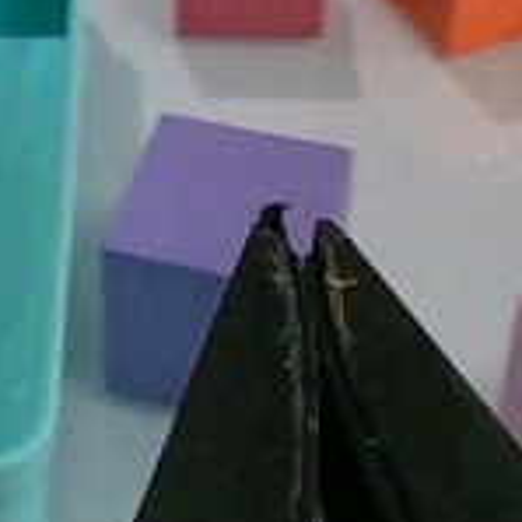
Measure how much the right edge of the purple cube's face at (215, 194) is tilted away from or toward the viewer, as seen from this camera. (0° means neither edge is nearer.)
7° away from the viewer
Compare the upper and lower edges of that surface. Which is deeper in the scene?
the upper edge
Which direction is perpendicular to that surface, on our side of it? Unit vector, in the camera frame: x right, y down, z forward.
(0.10, -0.71, -0.70)
